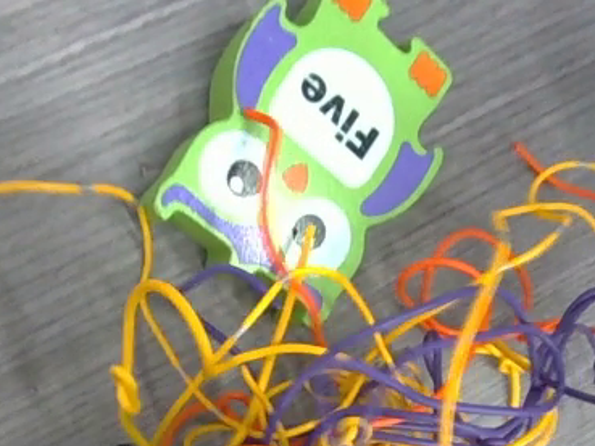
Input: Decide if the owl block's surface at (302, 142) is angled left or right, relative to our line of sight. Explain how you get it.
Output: Normal (right, down, forward): (0.41, -0.05, -0.91)
Result: right
